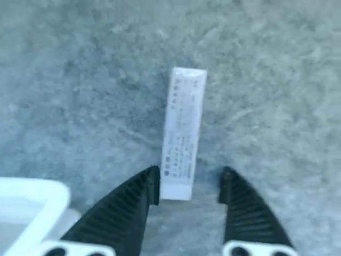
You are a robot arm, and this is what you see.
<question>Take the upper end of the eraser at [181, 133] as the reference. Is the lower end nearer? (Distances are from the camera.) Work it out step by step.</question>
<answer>Ends: lower [173, 200]; upper [188, 68]
Axis, upper to lower (right, down, forward): [-0.10, 0.99, 0.11]
Result: No</answer>
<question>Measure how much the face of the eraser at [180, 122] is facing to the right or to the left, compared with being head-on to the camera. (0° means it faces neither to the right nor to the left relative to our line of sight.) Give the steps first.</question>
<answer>Normal (right, down, forward): [-0.11, 0.10, -0.99]
Result: Left by 4°</answer>
